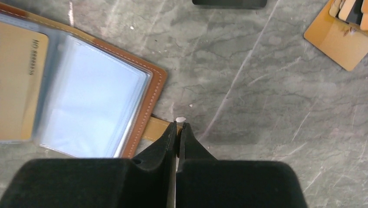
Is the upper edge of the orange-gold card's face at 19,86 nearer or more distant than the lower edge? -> Nearer
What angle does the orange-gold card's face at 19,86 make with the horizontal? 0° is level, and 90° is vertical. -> 39 degrees
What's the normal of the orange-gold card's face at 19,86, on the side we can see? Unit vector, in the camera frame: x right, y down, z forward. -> (0.59, 0.48, -0.65)
